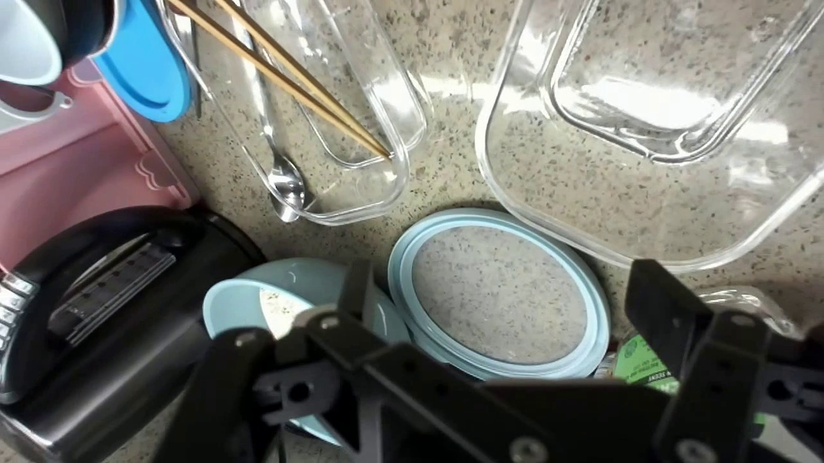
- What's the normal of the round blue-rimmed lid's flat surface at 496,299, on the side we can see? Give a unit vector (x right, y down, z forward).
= x=-0.43, y=0.56, z=-0.70
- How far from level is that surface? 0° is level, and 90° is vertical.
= 2°
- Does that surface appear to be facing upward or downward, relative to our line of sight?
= Down
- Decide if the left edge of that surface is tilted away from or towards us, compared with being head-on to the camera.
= Away
